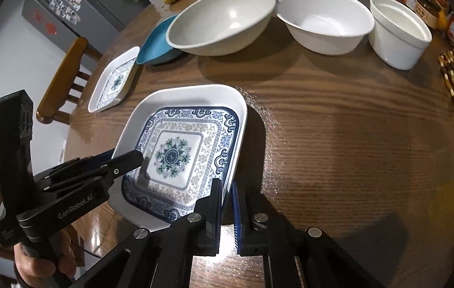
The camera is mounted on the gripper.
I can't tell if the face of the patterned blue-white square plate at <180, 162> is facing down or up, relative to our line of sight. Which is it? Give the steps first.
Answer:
Normal (right, down, forward): (-0.32, -0.40, -0.86)
Result: Up.
